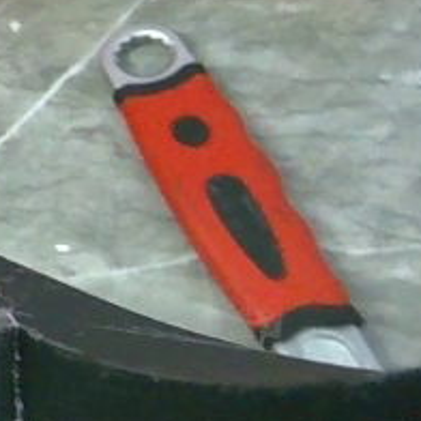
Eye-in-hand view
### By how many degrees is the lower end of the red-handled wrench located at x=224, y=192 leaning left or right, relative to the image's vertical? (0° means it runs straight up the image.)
31° right

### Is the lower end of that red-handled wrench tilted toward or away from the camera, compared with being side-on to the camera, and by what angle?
25° toward

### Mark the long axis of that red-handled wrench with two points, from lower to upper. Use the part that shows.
x=336, y=379 and x=128, y=29

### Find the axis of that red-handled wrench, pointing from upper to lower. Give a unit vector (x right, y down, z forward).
[0.38, 0.83, -0.40]

